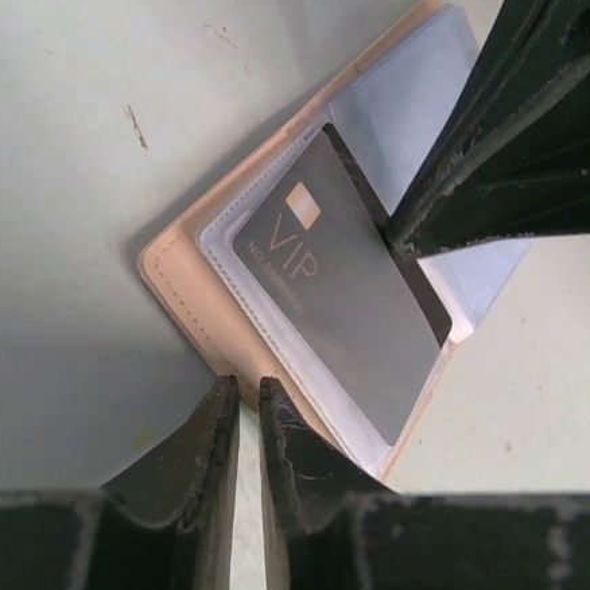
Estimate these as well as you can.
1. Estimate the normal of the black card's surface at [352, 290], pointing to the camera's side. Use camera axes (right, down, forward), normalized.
(0.68, -0.07, -0.73)
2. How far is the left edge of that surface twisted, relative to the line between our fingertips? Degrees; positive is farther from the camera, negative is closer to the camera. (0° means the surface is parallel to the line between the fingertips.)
-39
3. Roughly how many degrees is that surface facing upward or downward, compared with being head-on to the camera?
6 degrees up
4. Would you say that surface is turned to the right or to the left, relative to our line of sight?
right
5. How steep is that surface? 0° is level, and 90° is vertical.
2 degrees
